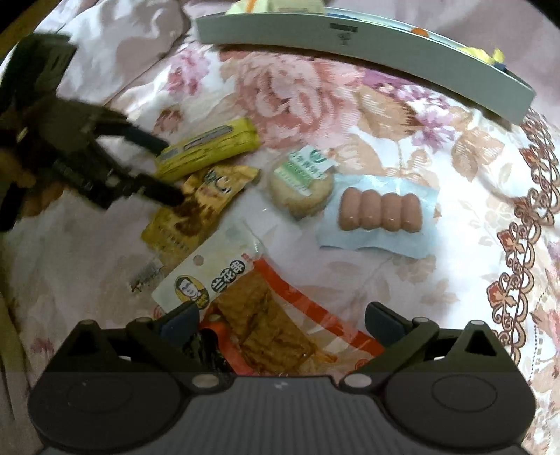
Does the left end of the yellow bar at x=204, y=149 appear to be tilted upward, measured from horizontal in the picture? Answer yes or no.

No.

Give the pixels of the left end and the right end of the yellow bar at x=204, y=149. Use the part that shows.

x=154, y=173 and x=256, y=129

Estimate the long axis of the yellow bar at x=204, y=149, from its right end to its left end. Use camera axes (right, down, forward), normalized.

(-0.93, 0.36, -0.06)

